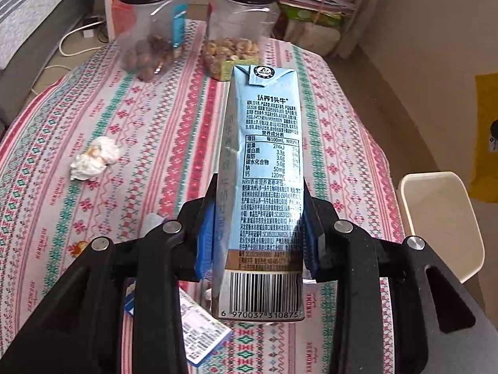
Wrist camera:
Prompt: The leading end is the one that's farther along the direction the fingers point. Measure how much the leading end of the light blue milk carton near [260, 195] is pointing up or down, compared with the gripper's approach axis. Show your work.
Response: Ends: upper [262, 65]; lower [257, 322]
Axis, lower to upper (right, down, forward): (0.03, -0.98, 0.20)
Fingers: (0.02, -0.51, 0.86)
Result: Up by 48°

